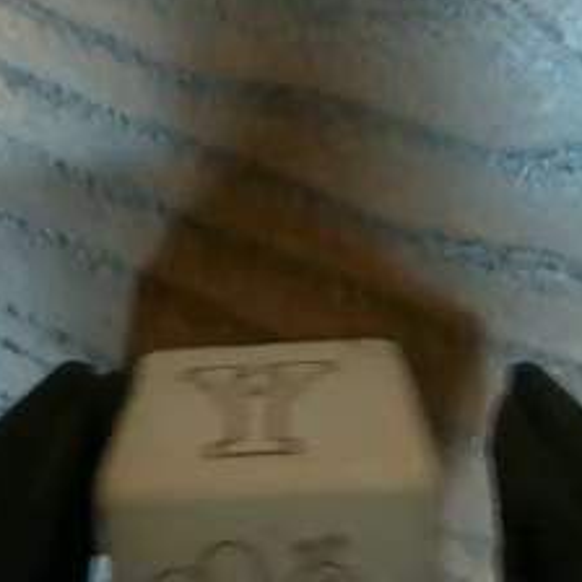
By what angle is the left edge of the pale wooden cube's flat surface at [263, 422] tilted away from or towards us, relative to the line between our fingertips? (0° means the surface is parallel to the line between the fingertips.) 2° away from us
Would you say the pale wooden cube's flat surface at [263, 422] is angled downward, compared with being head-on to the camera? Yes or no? no
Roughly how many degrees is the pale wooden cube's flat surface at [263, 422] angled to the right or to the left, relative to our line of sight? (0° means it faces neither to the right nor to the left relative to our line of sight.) 3° to the left
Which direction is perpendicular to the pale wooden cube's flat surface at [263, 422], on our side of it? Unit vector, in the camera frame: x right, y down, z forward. [-0.01, -0.91, -0.41]
